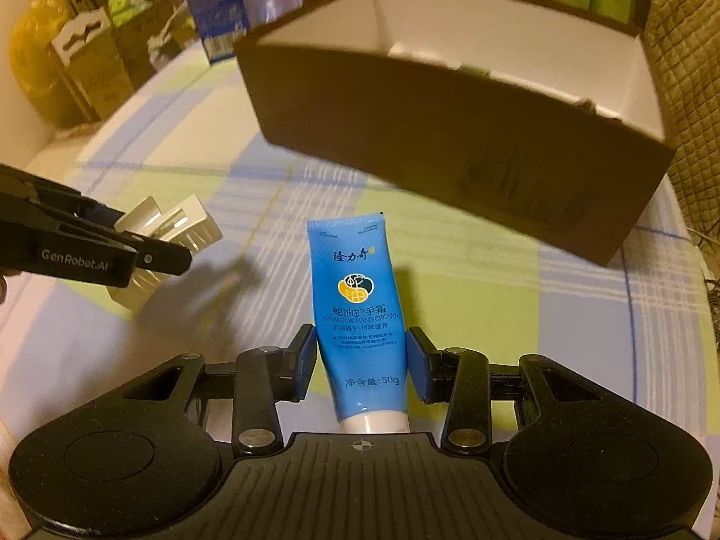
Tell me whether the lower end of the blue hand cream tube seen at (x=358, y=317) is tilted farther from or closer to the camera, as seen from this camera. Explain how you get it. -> Ends: lower (x=375, y=419); upper (x=342, y=214)
Axis, upper to lower (right, down, forward): (0.14, 0.78, -0.61)
Result: closer to the camera
